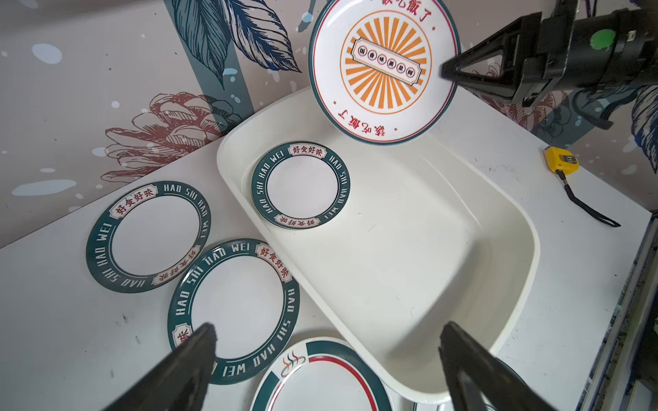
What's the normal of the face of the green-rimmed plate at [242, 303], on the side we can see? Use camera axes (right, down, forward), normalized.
[0.07, -0.47, -0.88]
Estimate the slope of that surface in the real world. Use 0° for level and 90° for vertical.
1°
